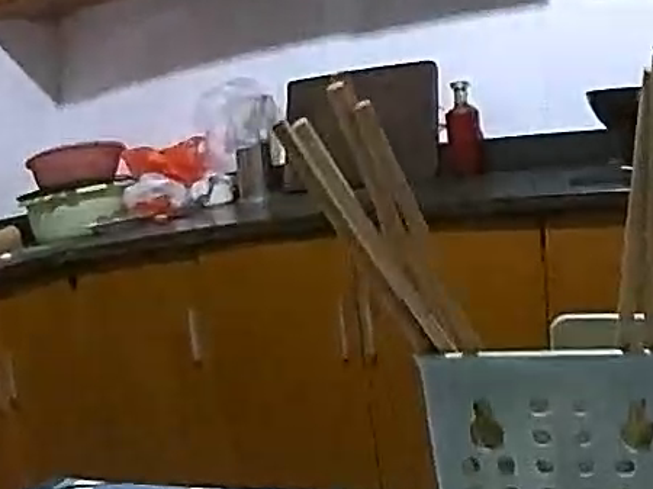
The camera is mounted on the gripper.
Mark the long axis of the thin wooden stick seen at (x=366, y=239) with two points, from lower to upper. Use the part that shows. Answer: (x=445, y=352) and (x=290, y=125)
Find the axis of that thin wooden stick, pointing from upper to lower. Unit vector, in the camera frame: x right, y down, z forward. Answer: [0.56, 0.77, 0.29]
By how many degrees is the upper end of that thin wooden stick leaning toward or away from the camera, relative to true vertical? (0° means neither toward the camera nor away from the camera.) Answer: Toward by 15 degrees
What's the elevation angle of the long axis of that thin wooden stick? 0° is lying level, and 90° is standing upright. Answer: 59 degrees
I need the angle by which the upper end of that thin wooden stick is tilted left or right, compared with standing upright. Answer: Left by 28 degrees
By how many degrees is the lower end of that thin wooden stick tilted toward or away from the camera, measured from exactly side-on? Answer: Away by 19 degrees
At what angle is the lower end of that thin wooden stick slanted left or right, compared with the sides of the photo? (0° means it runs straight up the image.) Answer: Right by 34 degrees
